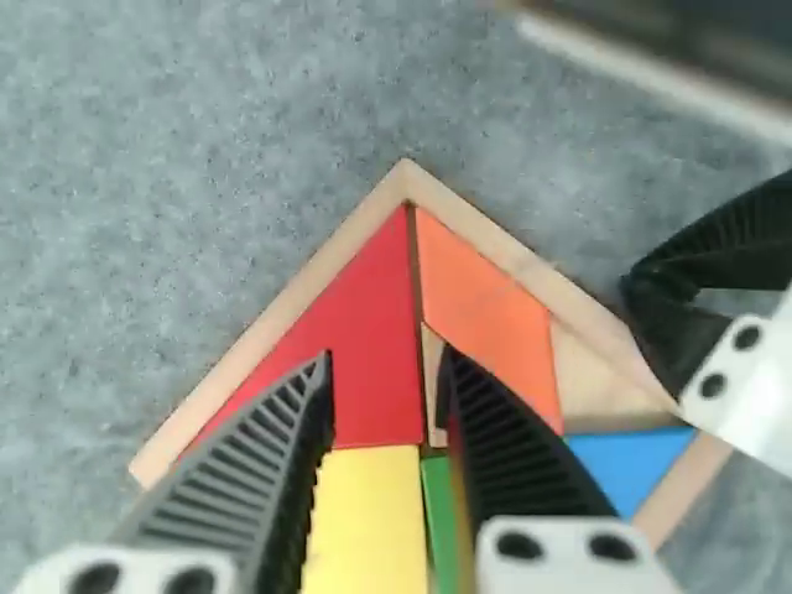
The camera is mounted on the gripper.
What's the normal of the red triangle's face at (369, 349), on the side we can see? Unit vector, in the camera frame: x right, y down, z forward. [-0.11, -0.21, -0.97]
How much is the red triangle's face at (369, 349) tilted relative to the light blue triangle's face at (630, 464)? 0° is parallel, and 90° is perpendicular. 3 degrees
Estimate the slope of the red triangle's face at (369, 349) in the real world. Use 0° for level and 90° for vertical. 2 degrees
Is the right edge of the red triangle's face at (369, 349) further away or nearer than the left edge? nearer
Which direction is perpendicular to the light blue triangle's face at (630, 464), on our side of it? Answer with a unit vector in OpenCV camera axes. [-0.09, -0.16, -0.98]
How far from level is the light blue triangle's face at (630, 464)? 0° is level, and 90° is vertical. 2 degrees
